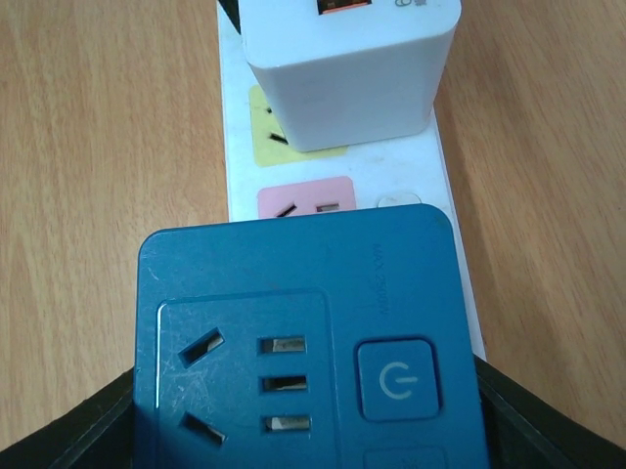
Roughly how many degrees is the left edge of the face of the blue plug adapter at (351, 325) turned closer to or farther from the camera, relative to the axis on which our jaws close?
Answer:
7° farther.
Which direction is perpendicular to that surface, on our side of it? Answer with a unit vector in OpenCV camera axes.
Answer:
[-0.13, -0.22, -0.97]
